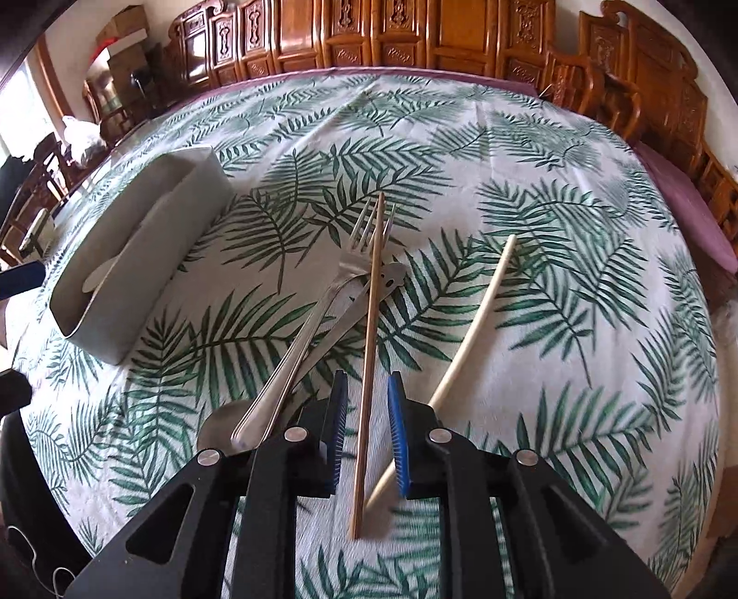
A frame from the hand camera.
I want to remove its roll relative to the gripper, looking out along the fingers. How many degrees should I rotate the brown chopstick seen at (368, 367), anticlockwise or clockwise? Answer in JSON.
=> {"turn": "anticlockwise", "degrees": 6}
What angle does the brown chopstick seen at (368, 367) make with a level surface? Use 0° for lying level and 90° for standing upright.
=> 1°.
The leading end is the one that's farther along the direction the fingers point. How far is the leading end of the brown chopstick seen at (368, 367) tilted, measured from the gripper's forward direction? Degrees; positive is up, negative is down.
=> 48
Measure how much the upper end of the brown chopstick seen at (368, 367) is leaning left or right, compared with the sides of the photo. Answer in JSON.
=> {"direction": "right", "degrees": 4}
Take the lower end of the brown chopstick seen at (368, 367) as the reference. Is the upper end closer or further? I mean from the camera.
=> Further.
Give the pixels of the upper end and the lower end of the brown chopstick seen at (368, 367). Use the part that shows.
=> (381, 192) and (355, 539)
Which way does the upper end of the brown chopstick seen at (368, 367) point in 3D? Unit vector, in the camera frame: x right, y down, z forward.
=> [0.07, -0.87, 0.49]
